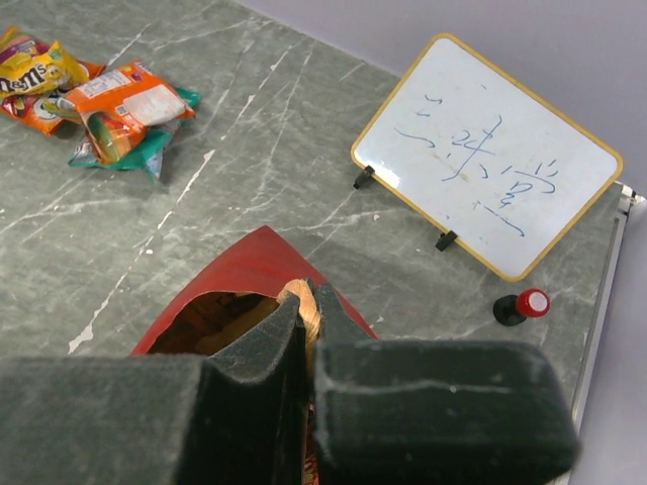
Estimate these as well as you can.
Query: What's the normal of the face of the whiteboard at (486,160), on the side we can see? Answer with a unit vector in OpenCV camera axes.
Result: [-0.23, 0.11, -0.97]
